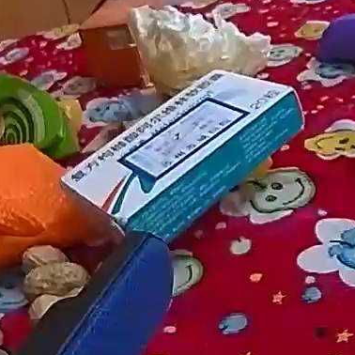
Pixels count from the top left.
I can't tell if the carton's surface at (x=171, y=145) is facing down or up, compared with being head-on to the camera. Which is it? Up
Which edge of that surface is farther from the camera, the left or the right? Left
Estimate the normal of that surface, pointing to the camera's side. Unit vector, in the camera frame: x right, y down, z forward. (-0.34, -0.77, -0.54)
